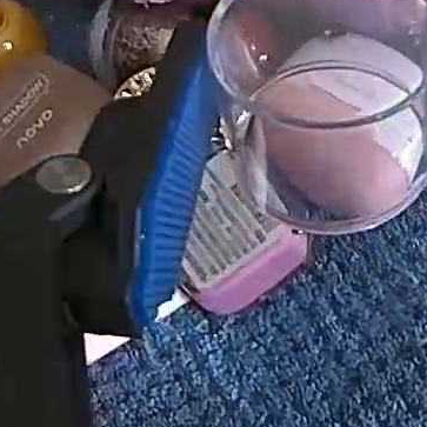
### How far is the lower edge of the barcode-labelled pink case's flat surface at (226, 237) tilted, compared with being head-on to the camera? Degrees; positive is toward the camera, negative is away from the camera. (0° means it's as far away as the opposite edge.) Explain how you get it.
Normal (right, down, forward): x=-0.32, y=-0.43, z=-0.84
Result: 25

